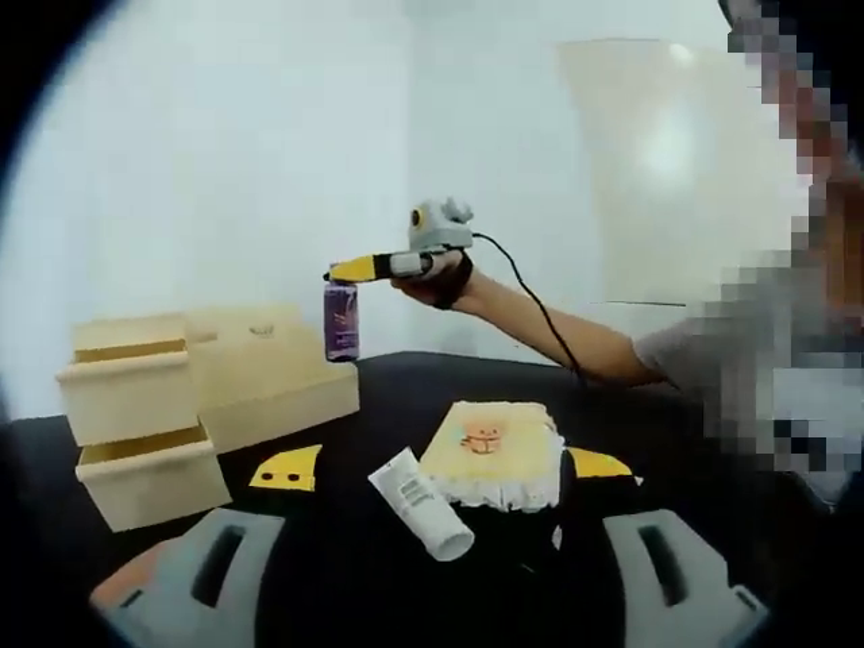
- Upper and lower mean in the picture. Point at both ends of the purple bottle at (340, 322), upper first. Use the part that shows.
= (341, 282) and (341, 362)
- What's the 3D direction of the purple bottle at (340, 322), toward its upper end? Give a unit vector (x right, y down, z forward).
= (0.04, -0.99, -0.12)
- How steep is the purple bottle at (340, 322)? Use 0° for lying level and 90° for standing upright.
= 87 degrees.
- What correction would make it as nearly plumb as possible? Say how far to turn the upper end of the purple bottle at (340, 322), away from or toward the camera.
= Turn it away from the camera by 2 degrees.
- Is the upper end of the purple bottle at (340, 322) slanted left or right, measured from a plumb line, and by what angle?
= Right by 2 degrees.
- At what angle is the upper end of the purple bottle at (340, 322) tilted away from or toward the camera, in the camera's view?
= Toward by 7 degrees.
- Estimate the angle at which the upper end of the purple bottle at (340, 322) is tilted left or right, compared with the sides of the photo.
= 0 degrees.
